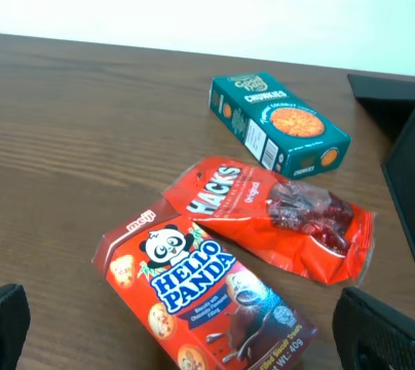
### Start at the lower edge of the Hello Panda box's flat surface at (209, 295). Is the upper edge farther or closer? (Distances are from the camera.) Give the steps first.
Normal (right, down, forward): (0.08, -0.72, -0.69)
Result: farther

